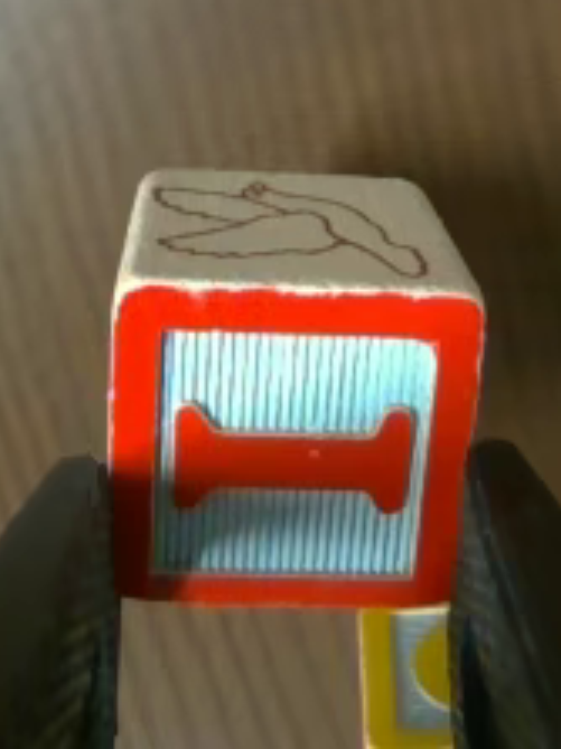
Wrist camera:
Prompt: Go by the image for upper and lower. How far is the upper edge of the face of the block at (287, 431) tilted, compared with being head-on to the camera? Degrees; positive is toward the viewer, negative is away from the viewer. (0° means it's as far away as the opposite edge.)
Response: 24

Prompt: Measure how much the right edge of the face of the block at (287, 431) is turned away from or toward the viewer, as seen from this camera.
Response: 4° away from the viewer.

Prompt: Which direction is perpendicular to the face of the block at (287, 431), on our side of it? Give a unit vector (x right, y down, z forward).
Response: (0.05, 0.36, -0.93)

